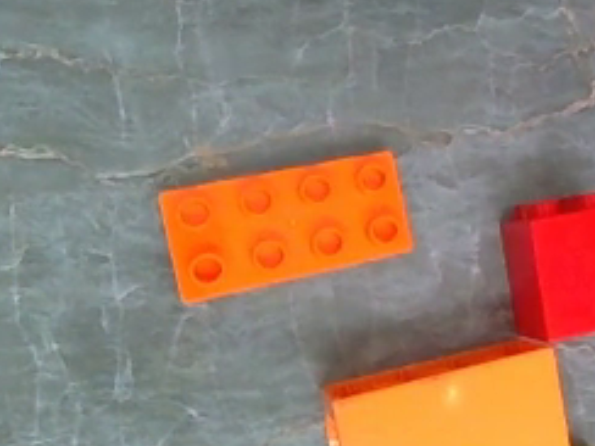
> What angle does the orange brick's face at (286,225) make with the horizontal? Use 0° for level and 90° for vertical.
2 deg.
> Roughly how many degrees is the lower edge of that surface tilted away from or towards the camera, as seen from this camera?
3 deg towards.
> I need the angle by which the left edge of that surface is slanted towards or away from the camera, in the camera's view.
5 deg towards.
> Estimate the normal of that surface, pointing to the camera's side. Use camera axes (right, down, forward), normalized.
[0.10, -0.06, -0.99]
